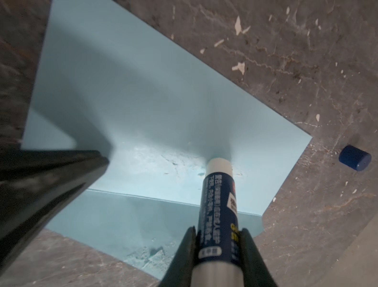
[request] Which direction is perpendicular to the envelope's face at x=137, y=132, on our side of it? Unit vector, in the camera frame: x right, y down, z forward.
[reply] x=0.20, y=0.41, z=-0.89
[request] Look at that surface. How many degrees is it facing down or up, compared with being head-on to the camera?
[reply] 21° down.
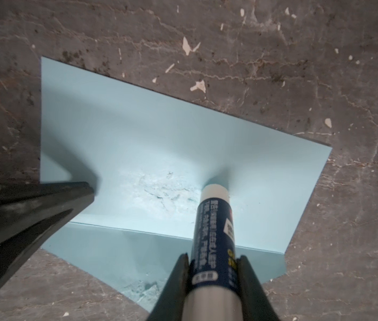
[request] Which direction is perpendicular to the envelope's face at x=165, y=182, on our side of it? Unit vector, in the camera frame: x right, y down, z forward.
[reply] x=0.00, y=0.31, z=-0.95
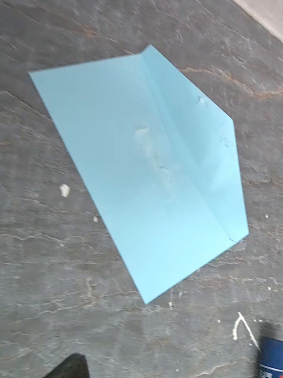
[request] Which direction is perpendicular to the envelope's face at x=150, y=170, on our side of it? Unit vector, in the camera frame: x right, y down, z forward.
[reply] x=0.17, y=-0.28, z=-0.94
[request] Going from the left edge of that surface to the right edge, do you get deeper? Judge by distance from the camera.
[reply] Yes.
